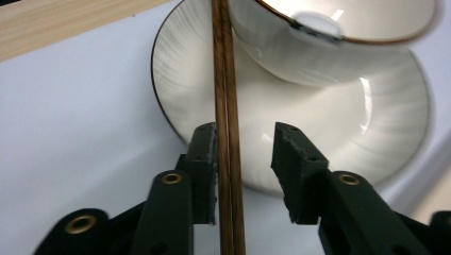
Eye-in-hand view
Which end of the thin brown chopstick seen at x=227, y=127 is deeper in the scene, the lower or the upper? upper
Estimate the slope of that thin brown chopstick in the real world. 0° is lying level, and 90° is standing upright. 6 degrees
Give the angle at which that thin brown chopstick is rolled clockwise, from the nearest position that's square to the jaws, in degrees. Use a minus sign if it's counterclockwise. -4
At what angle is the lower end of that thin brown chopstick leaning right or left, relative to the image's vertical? 3 degrees right
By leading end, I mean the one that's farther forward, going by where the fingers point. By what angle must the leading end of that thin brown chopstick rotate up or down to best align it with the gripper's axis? turn it 53 degrees down
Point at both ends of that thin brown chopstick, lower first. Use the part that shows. x=234, y=254 and x=220, y=0
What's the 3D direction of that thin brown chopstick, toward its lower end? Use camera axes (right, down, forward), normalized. [0.05, 0.94, -0.34]
